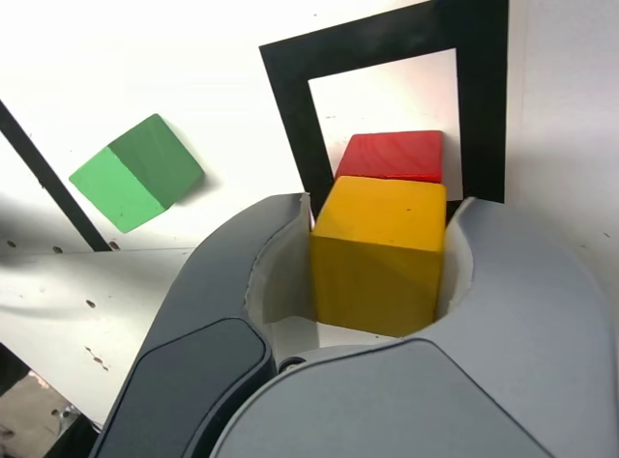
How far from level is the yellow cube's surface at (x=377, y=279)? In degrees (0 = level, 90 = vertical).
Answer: 11 degrees
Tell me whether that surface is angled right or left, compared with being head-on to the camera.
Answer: left
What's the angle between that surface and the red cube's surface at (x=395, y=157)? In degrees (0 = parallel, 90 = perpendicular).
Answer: 78 degrees
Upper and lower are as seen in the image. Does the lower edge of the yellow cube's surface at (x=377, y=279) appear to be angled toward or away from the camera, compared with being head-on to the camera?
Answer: away
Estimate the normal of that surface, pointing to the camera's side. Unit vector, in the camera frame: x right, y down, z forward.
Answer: (-0.32, 0.44, -0.84)
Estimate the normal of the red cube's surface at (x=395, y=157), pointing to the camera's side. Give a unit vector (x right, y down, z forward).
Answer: (-0.15, -0.79, -0.60)
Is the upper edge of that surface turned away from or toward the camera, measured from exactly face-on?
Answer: away
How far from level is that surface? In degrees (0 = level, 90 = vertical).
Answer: 89 degrees
